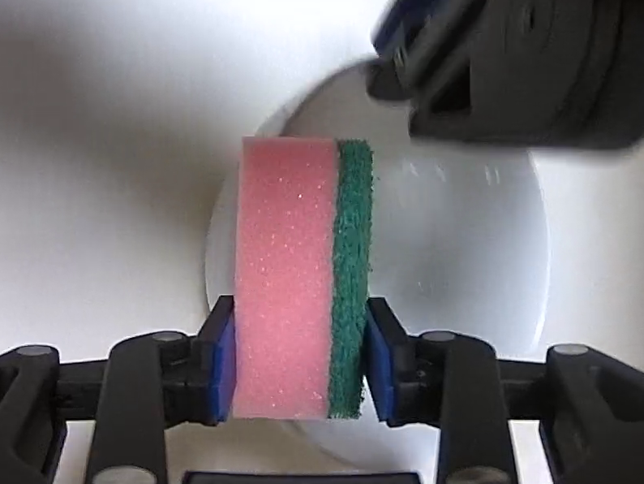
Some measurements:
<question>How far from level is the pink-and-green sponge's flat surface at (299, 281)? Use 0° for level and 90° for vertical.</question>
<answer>34 degrees</answer>
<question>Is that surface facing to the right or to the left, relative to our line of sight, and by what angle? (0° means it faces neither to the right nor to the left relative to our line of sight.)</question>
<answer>0 degrees</answer>
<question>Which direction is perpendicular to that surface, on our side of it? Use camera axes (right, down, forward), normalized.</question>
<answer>[0.04, -0.04, -1.00]</answer>
